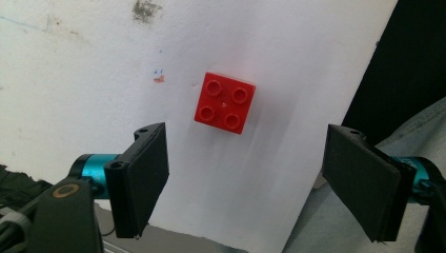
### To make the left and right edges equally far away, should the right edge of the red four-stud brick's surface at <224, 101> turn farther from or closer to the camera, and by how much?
Turn it farther from the camera by 8°

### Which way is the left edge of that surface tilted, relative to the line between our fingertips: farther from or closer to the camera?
Farther

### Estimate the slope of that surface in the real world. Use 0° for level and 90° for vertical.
1°

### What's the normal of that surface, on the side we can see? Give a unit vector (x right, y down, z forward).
(-0.15, 0.18, -0.97)

